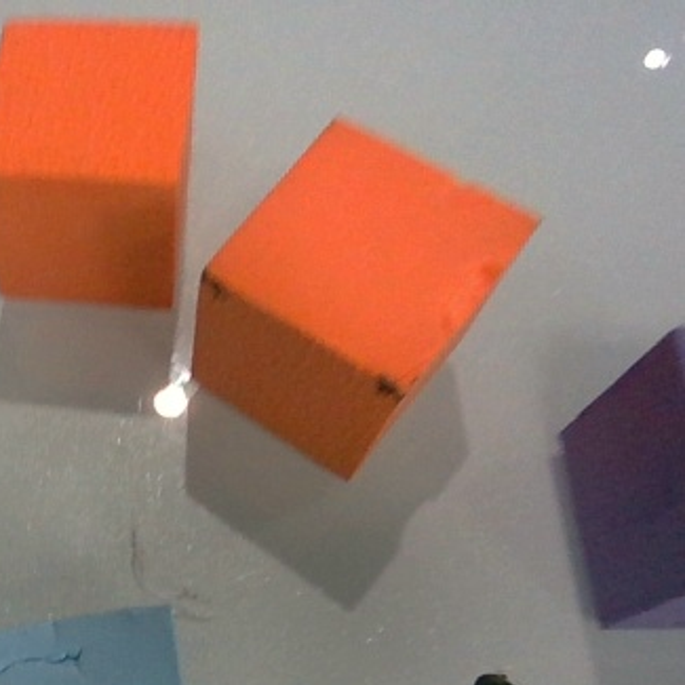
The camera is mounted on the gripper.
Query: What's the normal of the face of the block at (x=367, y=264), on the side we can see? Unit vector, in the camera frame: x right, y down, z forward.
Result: (0.20, -0.49, -0.85)
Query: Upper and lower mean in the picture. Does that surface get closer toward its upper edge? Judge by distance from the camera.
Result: no
